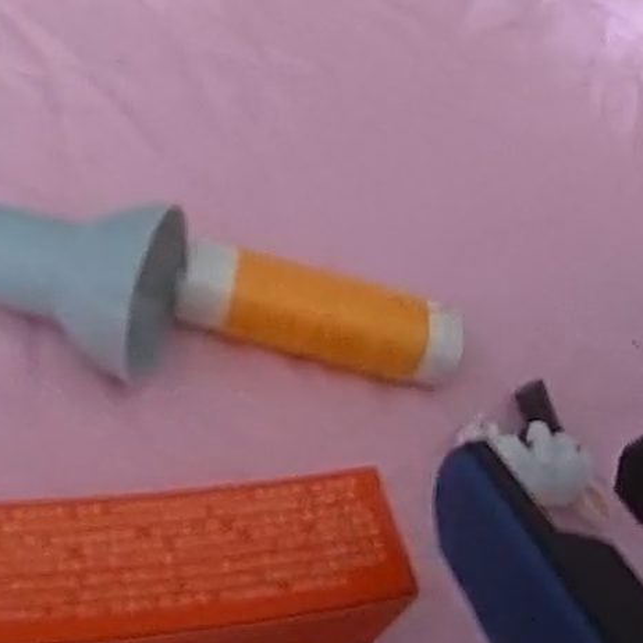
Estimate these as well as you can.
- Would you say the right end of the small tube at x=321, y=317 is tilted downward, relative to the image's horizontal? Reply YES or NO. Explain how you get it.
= Ends: right x=461, y=354; left x=181, y=280
Result: YES
